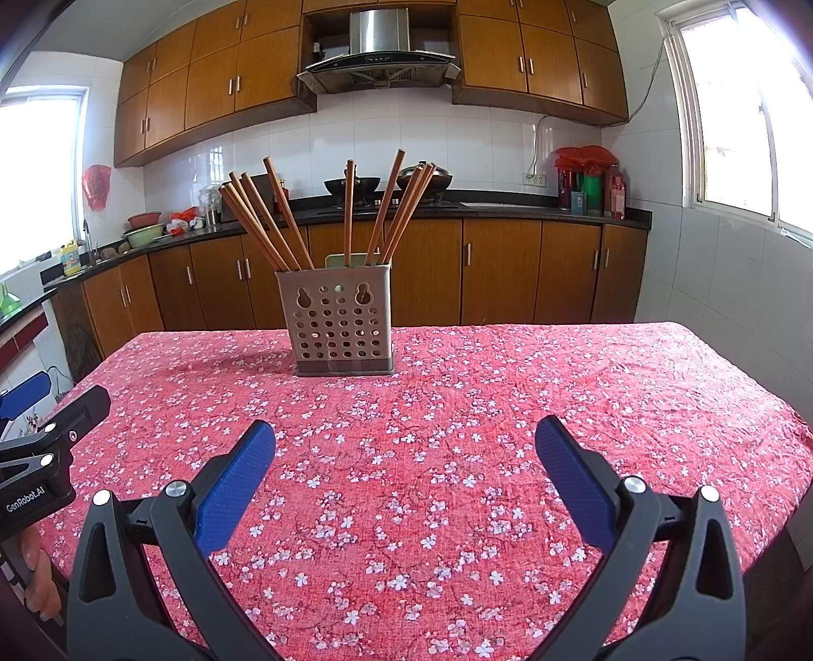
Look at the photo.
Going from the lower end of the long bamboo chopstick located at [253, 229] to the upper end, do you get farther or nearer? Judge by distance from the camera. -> Nearer.
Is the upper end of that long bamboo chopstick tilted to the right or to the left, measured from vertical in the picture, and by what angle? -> To the left by 35 degrees.
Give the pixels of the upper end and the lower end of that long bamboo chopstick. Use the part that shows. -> [223, 185] and [285, 273]
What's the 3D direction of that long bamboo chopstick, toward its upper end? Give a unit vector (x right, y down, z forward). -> x=-0.32, y=-0.60, z=-0.73
